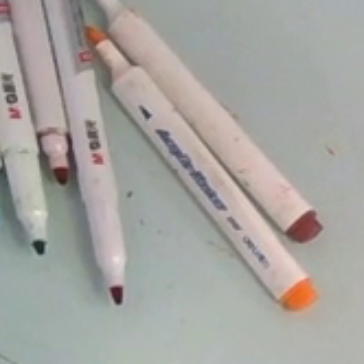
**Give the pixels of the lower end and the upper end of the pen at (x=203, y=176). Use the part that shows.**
(x=306, y=307) and (x=86, y=28)

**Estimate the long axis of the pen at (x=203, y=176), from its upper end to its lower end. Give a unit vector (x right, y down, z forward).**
[0.55, 0.78, -0.29]

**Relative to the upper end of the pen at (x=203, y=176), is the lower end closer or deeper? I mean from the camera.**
closer

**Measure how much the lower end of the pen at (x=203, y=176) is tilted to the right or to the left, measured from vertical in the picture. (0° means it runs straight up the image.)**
38 deg to the right

